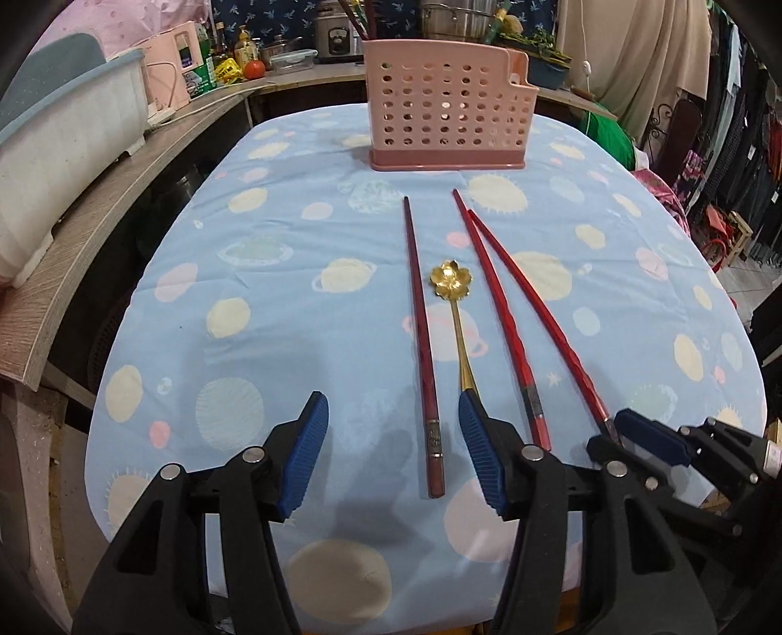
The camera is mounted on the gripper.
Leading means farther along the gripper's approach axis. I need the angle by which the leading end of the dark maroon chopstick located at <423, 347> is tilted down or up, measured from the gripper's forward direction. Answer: up by 39 degrees
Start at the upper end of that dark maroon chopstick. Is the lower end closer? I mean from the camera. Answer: yes
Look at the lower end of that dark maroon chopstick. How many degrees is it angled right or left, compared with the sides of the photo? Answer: right by 6 degrees
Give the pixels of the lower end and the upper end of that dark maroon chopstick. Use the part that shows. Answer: <437, 497> and <405, 196>
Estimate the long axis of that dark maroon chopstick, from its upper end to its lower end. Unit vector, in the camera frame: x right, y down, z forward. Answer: [0.04, 0.82, -0.58]
